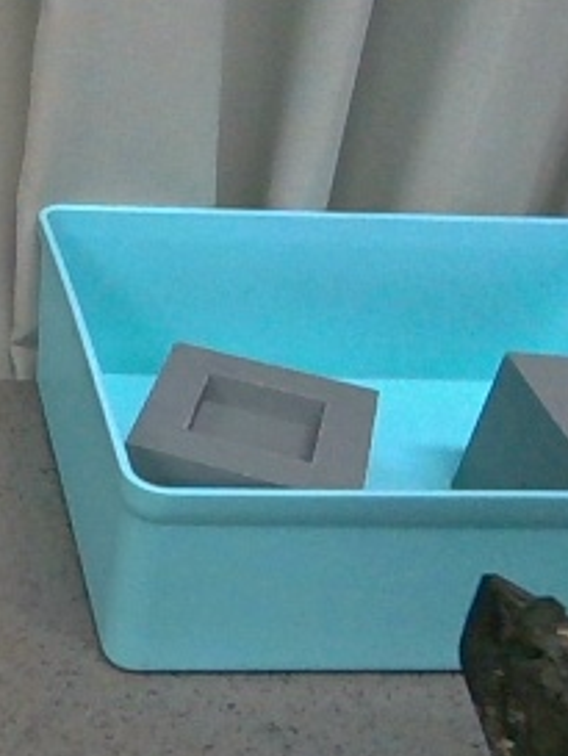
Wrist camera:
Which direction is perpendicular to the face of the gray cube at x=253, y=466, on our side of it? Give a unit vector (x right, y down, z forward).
[0.24, -0.85, -0.47]
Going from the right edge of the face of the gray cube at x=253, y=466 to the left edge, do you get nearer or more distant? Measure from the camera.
nearer
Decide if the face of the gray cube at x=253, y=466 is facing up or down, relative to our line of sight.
up
